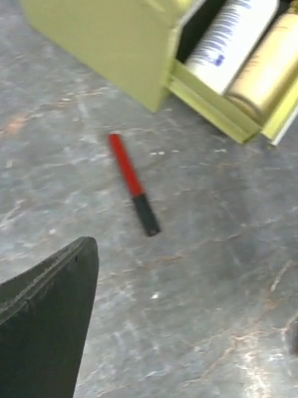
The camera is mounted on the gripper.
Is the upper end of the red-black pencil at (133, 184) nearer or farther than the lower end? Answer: Farther
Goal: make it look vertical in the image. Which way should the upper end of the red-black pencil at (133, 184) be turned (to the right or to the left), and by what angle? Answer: Turn it to the right by 23°
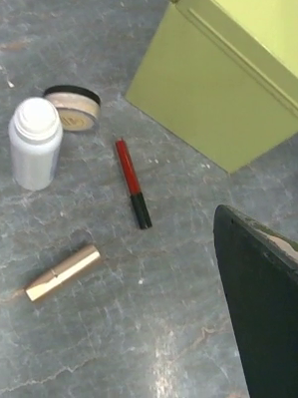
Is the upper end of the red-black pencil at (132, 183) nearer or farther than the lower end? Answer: Farther
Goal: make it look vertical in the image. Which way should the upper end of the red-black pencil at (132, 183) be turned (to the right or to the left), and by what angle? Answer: Turn it to the right by 17°
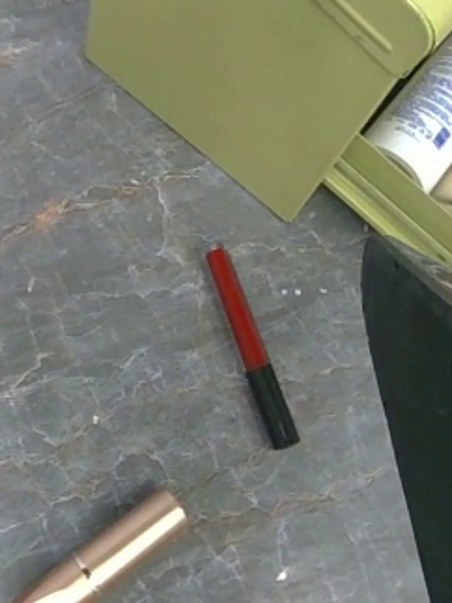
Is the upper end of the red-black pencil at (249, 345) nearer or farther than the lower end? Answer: Farther
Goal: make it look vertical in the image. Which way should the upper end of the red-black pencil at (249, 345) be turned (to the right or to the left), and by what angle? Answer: Turn it to the right by 20°
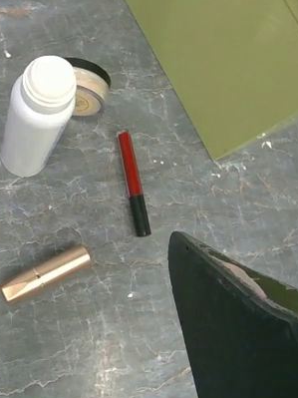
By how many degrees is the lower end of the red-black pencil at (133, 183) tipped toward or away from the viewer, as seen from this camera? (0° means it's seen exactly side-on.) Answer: Toward the viewer by 11°
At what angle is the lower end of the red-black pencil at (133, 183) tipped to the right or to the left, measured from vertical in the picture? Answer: To the right by 12°
